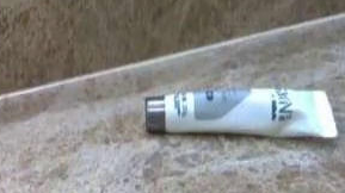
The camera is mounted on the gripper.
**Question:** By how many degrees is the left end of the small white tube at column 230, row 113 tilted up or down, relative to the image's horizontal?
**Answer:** 0 degrees.

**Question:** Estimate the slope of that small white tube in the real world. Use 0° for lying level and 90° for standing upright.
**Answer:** 26 degrees.

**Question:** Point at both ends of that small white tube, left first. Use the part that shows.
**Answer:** column 146, row 113 and column 337, row 112

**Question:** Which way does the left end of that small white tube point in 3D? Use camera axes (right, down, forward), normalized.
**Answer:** x=-1.00, y=0.01, z=-0.05

